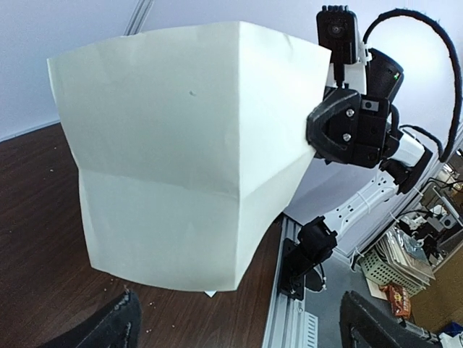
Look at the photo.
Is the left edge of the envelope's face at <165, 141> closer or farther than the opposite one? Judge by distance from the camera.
Farther
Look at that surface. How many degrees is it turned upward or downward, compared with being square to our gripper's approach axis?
Down by 5 degrees
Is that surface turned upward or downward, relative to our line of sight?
Down
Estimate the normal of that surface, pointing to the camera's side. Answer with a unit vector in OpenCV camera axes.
[-0.17, 0.46, -0.87]
